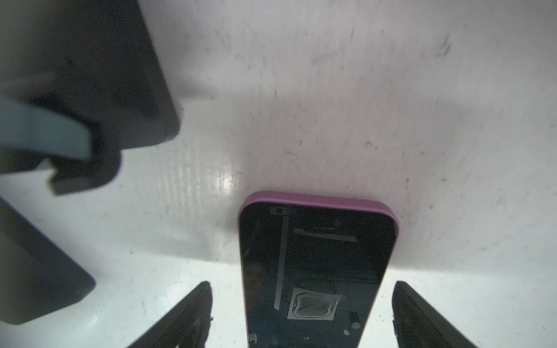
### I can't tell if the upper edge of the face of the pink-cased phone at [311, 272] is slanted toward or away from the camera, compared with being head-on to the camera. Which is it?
Toward.

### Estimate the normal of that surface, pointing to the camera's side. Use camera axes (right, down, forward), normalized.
(-0.10, 0.40, -0.91)

